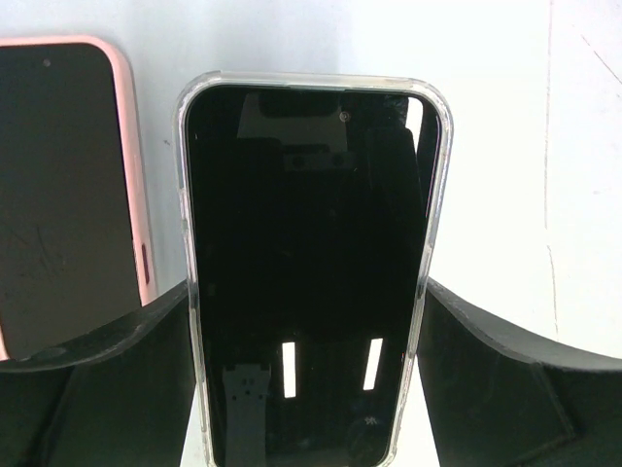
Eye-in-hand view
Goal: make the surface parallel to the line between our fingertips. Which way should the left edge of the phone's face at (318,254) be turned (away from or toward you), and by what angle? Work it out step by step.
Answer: Normal (right, down, forward): x=0.06, y=0.27, z=-0.96
Line between the fingertips: x=1.00, y=-0.01, z=-0.01
Result: turn it 4 degrees away from me
